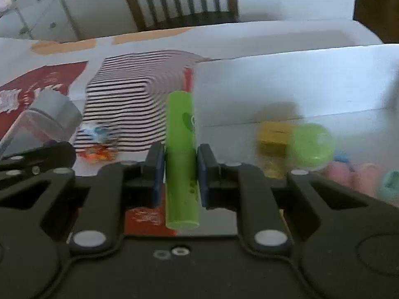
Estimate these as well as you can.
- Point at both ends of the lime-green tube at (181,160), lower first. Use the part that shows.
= (184,228) and (179,90)
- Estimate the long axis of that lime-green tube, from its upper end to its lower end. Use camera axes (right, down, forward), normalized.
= x=0.07, y=0.89, z=-0.46
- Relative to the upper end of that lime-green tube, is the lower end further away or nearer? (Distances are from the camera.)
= nearer
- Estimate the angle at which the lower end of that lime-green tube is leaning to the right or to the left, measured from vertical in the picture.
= 2° to the right
